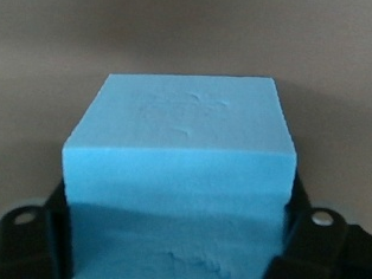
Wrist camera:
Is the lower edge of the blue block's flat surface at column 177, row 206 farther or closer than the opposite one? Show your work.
Normal (right, down, forward): [-0.04, 0.45, -0.89]
Result: farther
